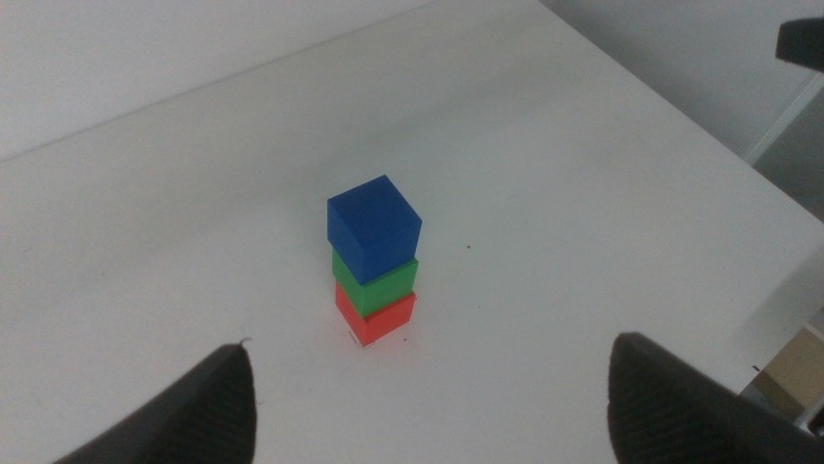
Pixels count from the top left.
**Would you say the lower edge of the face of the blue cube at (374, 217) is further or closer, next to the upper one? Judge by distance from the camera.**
closer

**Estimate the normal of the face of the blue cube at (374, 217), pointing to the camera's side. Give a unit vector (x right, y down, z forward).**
(0.07, -0.58, -0.81)

